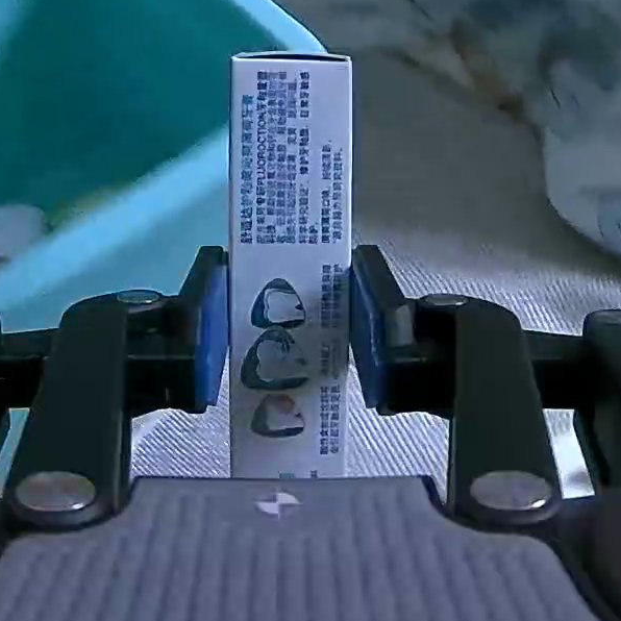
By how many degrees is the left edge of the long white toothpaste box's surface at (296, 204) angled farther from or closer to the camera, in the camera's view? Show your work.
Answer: Normal (right, down, forward): (0.11, 0.28, -0.95)
Result: Closer to the camera by 6 degrees.
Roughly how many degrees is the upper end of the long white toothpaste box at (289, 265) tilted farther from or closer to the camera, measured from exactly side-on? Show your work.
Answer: Ends: upper (290, 51); lower (288, 478)
Axis, lower to upper (right, down, forward): (0.01, -0.95, -0.32)
Result: Closer to the camera by 17 degrees.
